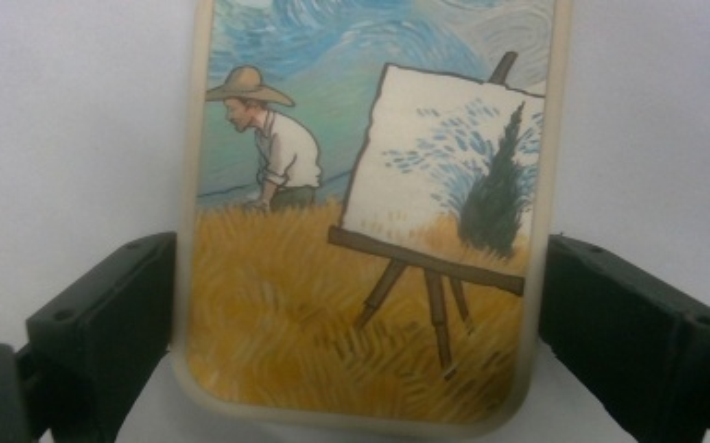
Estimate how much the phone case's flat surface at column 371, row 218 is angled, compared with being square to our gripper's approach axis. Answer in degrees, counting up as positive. 16
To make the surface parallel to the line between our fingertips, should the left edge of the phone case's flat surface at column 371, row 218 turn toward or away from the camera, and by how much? turn it toward the camera by 1°
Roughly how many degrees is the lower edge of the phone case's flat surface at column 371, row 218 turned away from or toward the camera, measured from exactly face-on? away by 2°
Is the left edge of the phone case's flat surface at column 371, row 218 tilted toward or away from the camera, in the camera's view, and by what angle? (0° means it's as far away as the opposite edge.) toward by 7°
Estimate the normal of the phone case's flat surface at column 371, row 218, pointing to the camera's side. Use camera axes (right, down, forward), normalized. (0.08, 0.04, -1.00)
